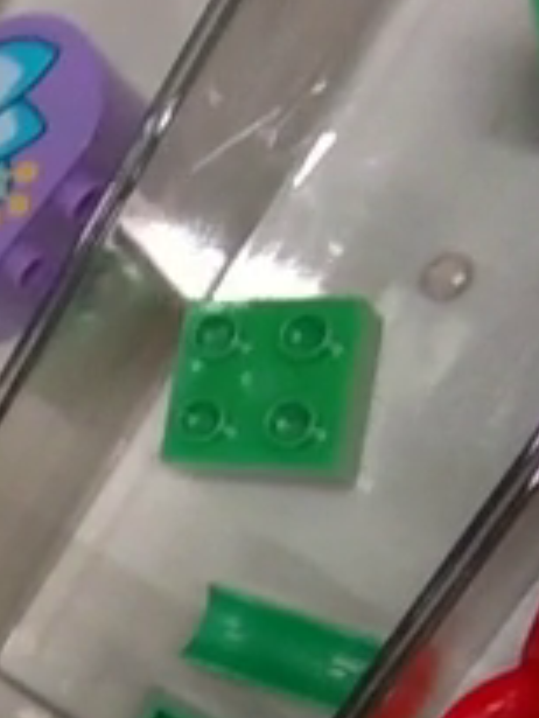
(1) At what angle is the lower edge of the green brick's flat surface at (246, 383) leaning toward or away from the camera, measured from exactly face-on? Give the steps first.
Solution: Normal (right, down, forward): (-0.23, -0.21, -0.95)
Result: toward by 12°
